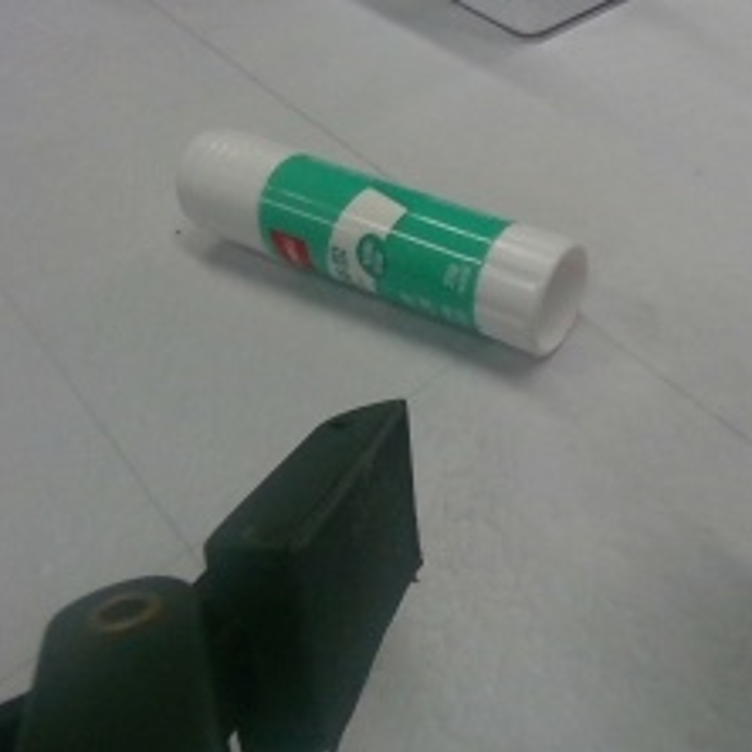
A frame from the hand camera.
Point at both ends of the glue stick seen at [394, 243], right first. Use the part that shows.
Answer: [578, 307] and [178, 169]
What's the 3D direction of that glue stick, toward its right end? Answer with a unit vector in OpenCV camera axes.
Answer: x=0.81, y=0.33, z=-0.49
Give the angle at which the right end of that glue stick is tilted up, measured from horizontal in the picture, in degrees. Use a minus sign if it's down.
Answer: -19
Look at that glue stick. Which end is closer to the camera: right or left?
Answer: Right
